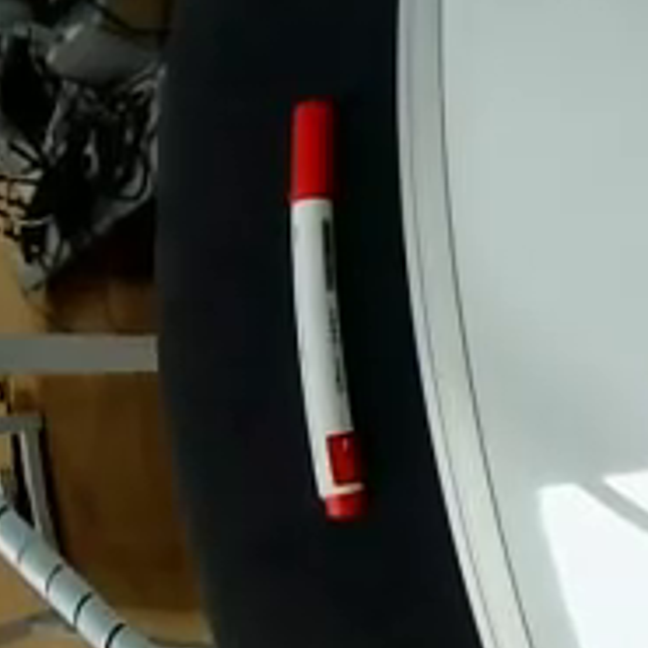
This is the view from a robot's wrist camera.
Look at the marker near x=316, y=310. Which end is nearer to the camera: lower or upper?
the lower end

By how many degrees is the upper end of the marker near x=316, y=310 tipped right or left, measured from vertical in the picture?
4 degrees left

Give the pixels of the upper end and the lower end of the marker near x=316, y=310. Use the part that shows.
x=314, y=99 and x=346, y=519

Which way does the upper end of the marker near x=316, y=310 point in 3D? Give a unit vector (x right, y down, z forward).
(-0.11, -0.98, 0.16)

